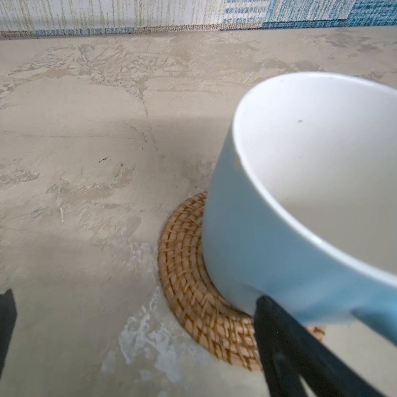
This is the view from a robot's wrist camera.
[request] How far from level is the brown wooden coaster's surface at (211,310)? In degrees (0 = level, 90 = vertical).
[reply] 1°.
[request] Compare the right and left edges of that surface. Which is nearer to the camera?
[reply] The left edge.
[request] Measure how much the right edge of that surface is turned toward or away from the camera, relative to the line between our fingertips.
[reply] 2° toward the camera.
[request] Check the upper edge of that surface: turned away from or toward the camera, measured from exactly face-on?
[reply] Away from the camera.
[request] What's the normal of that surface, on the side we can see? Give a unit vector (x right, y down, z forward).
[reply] [0.16, -0.52, -0.84]
